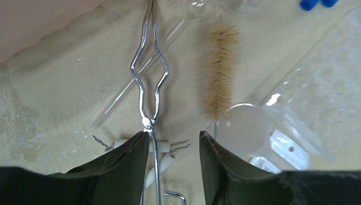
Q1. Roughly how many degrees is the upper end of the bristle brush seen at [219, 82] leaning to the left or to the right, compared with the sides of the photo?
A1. 6 degrees to the right

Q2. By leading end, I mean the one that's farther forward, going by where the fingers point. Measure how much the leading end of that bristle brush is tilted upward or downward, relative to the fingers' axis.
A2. 53 degrees upward

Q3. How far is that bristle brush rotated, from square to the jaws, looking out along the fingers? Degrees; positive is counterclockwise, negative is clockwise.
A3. -5

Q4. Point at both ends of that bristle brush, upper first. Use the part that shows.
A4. [226, 21] and [213, 138]

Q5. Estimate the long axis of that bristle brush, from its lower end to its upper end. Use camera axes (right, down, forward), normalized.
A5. (0.08, -0.98, -0.17)

